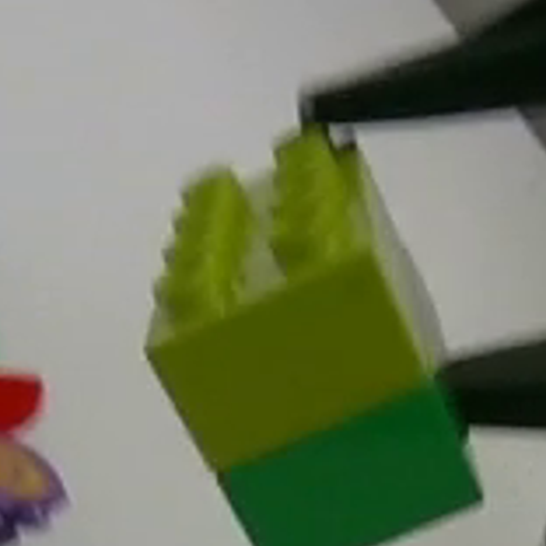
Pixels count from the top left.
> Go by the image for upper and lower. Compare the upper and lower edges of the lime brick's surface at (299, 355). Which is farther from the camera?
the lower edge
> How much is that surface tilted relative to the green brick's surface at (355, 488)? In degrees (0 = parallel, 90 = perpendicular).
0°
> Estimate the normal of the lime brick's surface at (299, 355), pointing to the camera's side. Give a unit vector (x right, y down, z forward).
[-0.02, 0.30, -0.95]
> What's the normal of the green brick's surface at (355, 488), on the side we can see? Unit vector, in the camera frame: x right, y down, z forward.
[-0.02, 0.31, -0.95]
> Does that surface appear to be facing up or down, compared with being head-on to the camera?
down
